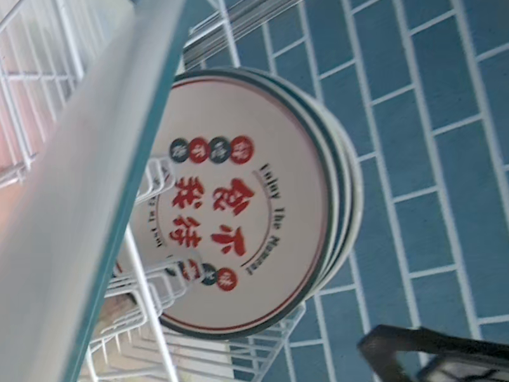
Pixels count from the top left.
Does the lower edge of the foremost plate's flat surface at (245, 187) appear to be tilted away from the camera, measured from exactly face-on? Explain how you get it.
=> Normal (right, down, forward): [-0.55, 0.13, -0.82]
Result: Yes.
